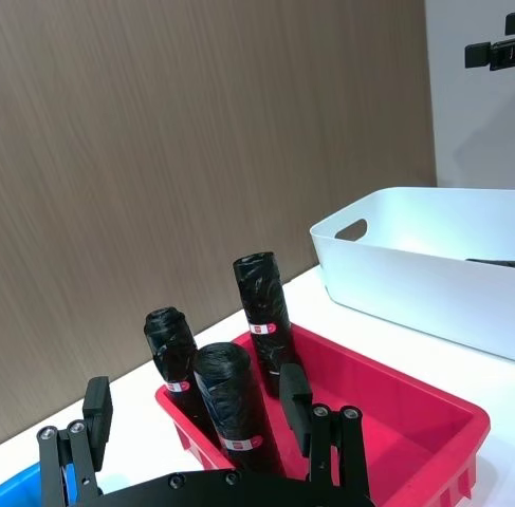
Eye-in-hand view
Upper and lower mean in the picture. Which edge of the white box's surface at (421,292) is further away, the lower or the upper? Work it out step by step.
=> Normal (right, down, forward): (-0.73, 0.49, -0.48)
Result: lower
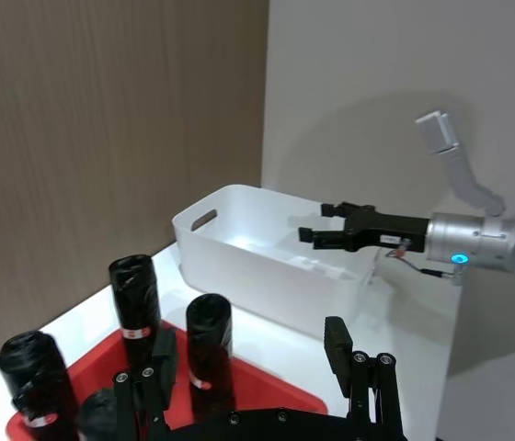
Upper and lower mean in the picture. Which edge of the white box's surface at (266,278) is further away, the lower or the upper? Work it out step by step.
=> Normal (right, down, forward): (-0.49, 0.48, -0.73)
Result: lower
